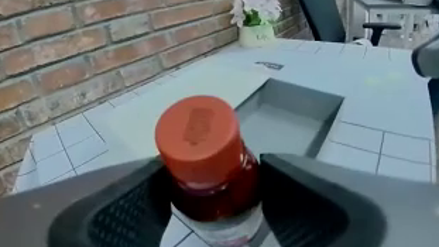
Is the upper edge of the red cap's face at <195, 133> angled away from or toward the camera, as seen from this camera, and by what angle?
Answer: 33° away
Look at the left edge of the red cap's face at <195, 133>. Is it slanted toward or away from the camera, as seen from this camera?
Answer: away
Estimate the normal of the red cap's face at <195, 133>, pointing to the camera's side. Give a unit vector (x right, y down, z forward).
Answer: (-0.16, -0.56, -0.81)
